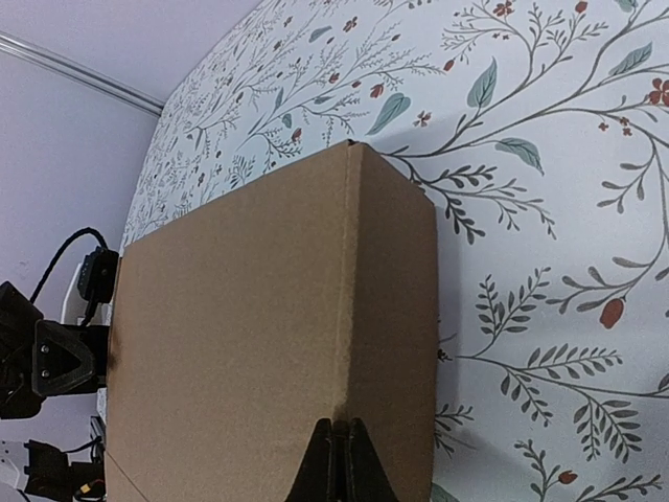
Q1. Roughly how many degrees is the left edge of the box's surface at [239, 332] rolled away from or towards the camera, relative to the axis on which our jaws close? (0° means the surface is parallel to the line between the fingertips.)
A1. away by 39°

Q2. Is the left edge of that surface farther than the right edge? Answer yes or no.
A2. yes

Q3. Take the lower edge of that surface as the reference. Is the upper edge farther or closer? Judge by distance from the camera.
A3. farther

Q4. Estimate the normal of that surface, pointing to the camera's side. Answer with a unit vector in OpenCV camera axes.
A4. (-0.65, -0.27, -0.71)

